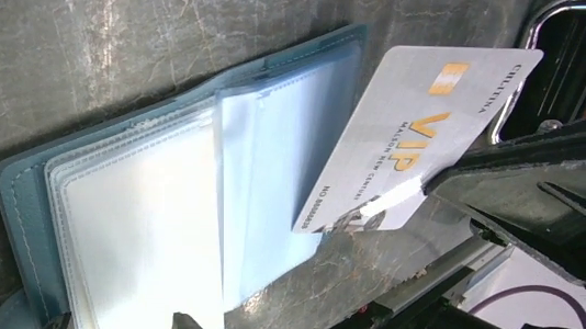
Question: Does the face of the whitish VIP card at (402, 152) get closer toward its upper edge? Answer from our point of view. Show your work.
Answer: Normal (right, down, forward): x=0.28, y=0.70, z=-0.65
Result: Yep.

